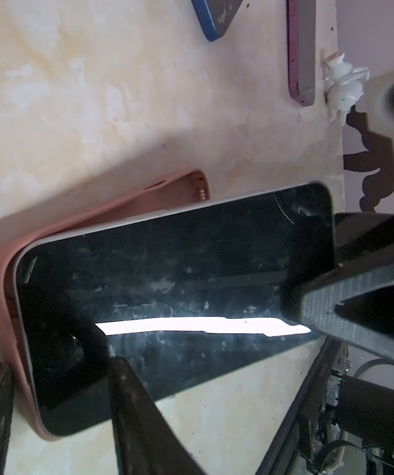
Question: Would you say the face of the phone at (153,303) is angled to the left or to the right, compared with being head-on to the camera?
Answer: Right.

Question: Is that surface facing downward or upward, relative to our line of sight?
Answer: Down.

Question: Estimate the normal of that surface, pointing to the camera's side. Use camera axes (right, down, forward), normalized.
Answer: x=0.68, y=0.09, z=-0.72

